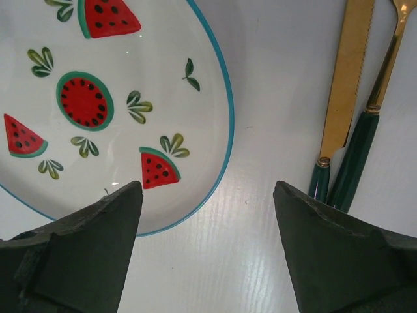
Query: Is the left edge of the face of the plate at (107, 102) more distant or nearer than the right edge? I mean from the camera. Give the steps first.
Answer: Normal (right, down, forward): x=-0.15, y=0.47, z=-0.87
Result: More distant
